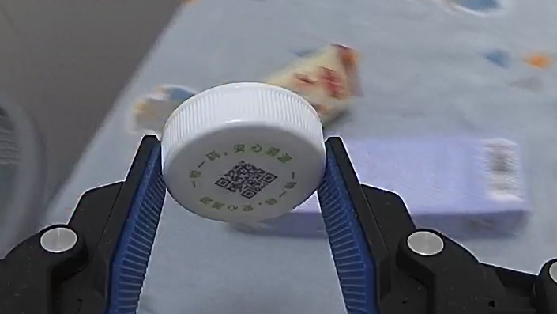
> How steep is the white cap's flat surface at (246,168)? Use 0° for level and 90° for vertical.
83°
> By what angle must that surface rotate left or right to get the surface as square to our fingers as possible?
Turn it 3° left
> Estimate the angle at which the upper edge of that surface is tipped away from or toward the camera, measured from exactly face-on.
47° toward the camera
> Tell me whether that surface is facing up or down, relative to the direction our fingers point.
Down
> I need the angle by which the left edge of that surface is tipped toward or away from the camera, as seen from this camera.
5° toward the camera
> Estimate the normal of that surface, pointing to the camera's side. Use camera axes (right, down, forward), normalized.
[0.10, 0.72, -0.69]
